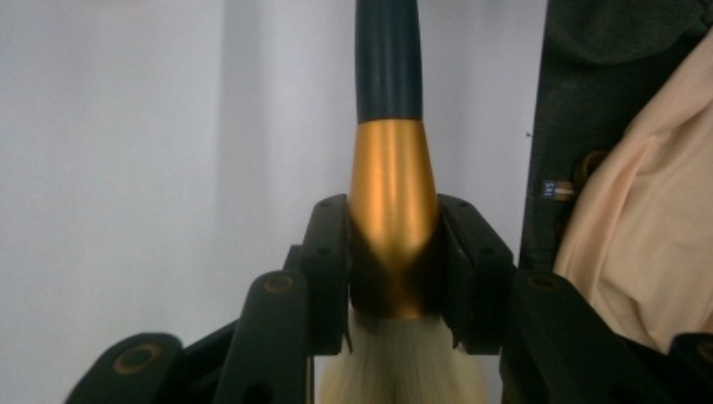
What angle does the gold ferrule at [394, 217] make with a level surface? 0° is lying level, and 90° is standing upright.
3 deg
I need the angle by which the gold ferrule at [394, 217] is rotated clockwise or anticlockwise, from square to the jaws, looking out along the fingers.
2 deg anticlockwise
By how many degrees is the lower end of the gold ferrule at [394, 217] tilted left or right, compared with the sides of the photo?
1 deg right
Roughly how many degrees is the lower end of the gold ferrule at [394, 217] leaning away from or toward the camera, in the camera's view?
6 deg away
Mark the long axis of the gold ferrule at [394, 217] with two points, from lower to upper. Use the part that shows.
[397, 317] and [392, 119]
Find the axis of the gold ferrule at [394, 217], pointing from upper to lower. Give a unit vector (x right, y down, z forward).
x=0.03, y=1.00, z=0.05
